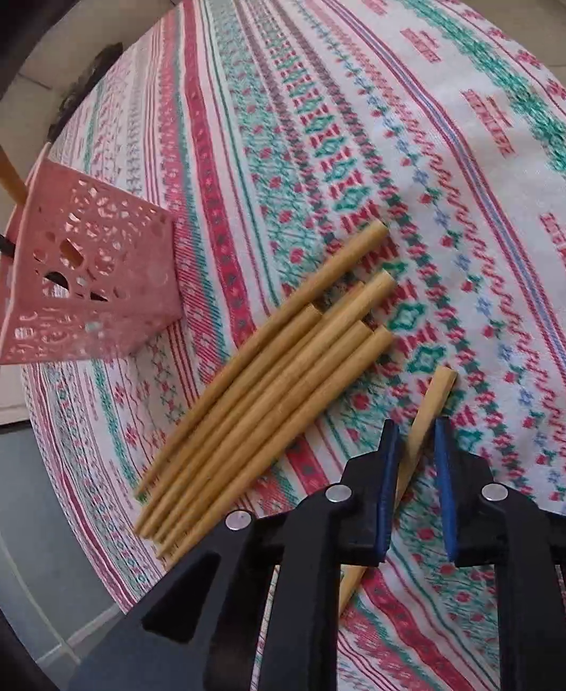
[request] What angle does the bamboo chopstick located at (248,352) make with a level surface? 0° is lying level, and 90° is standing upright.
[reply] 2°
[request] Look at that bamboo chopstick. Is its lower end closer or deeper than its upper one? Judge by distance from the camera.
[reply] Deeper
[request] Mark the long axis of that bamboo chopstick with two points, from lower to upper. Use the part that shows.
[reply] (136,496) and (383,224)
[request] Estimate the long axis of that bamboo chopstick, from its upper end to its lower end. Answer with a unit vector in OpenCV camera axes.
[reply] [-0.67, 0.64, 0.37]
